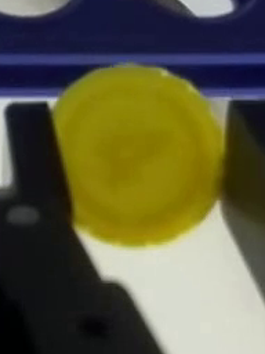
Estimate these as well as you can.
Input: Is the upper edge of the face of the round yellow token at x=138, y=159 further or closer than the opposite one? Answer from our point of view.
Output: further
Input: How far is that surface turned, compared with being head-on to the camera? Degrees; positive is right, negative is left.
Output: 14
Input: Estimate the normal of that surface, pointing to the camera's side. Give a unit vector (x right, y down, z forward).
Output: (0.22, -0.22, -0.95)
